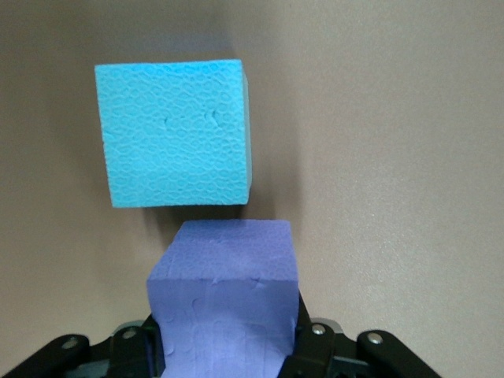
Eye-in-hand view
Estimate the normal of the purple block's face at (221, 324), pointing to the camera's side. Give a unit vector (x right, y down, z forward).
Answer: (-0.04, 0.24, -0.97)
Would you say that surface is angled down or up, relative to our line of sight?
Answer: Down.
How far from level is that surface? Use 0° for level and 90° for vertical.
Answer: 5 degrees.
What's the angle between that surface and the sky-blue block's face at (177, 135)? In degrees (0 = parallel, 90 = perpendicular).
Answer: 5 degrees.
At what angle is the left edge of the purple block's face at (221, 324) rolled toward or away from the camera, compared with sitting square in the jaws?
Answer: 2 degrees away.
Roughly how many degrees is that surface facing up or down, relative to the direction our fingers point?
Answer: 7 degrees down.
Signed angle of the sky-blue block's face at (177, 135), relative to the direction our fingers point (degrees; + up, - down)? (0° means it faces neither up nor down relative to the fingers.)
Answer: -3
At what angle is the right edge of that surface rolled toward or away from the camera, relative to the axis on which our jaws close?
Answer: 4 degrees toward.
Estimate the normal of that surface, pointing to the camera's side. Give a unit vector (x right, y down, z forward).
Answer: (-0.06, 0.16, -0.98)
